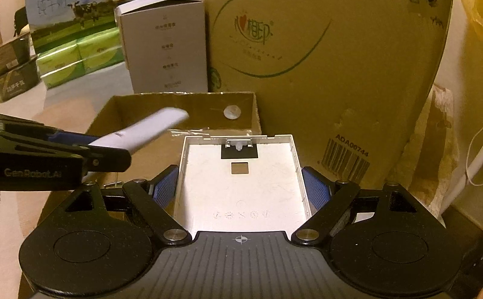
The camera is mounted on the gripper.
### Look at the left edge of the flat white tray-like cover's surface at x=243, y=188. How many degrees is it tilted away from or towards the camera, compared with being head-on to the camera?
1 degree towards

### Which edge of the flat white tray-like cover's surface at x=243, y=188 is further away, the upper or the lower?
upper

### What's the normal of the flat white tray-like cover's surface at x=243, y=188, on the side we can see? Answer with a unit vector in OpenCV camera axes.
x=0.00, y=-0.62, z=-0.78

